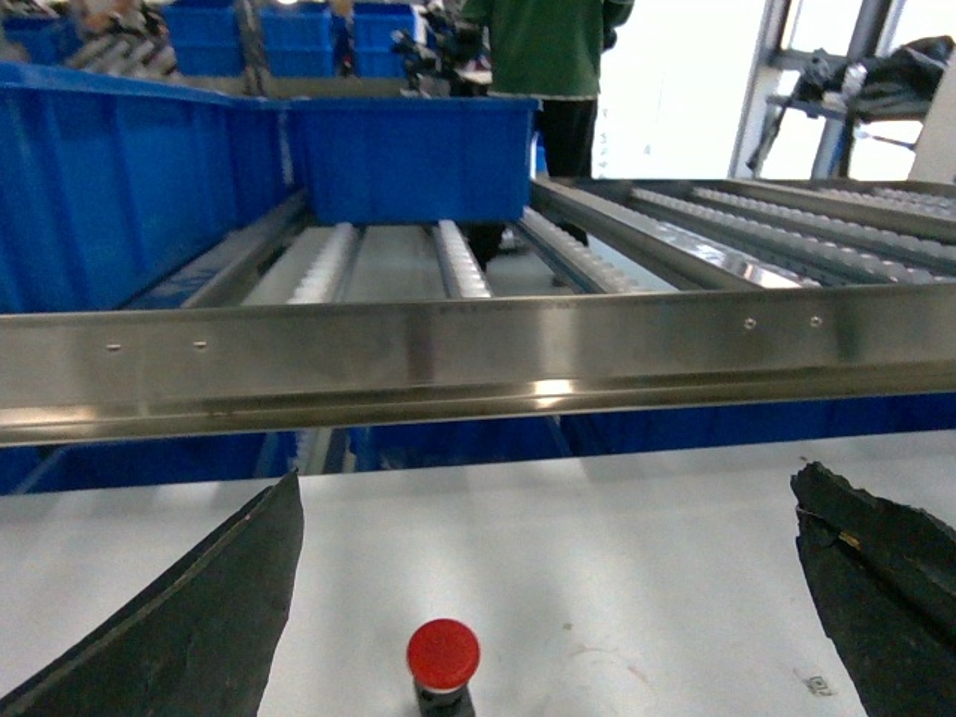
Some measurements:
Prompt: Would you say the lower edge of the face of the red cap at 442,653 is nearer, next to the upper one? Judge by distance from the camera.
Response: Yes.

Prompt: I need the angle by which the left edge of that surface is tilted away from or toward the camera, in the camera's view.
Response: 0°.

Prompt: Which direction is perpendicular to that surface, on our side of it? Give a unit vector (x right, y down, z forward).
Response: x=0.05, y=-0.79, z=-0.61

